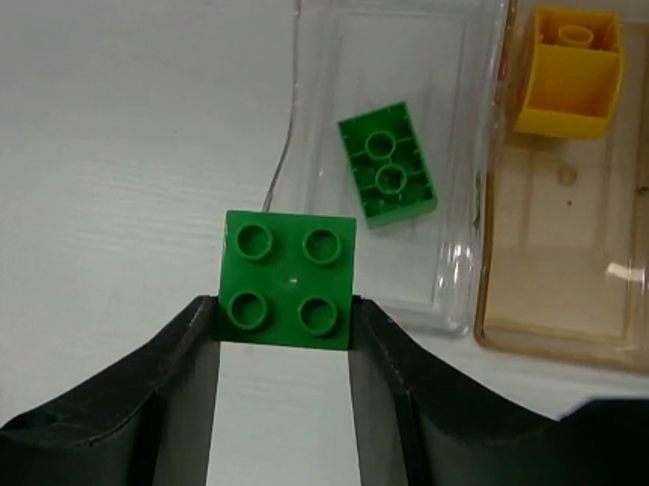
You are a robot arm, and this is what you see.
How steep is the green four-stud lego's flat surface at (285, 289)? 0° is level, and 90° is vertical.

5°

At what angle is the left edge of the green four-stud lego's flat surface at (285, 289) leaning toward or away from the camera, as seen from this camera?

Away by 5°

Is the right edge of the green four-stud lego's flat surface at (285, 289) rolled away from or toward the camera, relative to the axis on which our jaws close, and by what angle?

Toward by 5°

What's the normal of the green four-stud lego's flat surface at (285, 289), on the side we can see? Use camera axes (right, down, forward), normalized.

x=-0.03, y=-0.14, z=-0.99

